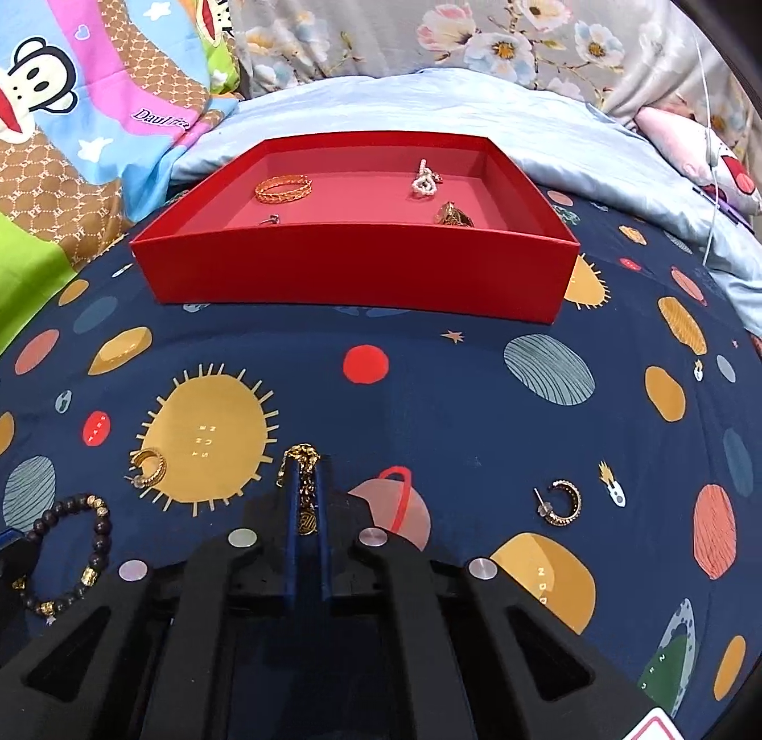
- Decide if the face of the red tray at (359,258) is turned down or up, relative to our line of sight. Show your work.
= Normal (right, down, forward): [-0.11, 0.78, -0.62]
Result: Down.
